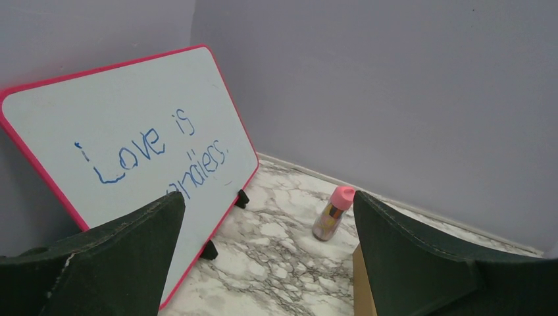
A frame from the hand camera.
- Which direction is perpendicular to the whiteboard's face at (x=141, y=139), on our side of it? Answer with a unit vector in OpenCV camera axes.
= [0.90, -0.20, -0.39]
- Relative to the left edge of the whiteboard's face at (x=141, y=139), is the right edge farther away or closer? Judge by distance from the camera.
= farther away
